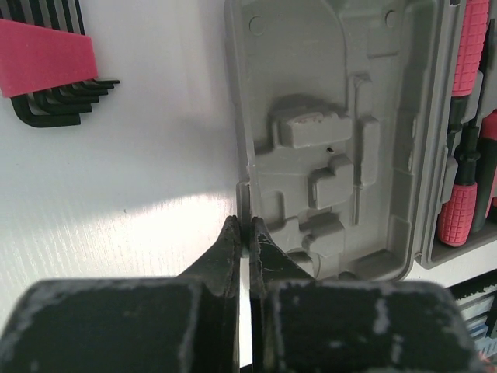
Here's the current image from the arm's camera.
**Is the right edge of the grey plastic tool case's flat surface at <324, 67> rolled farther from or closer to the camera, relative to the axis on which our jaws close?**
farther from the camera

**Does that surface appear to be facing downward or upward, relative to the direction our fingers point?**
upward

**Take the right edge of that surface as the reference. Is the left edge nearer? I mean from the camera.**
yes

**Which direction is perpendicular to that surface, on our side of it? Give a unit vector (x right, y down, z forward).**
x=0.37, y=0.33, z=-0.87

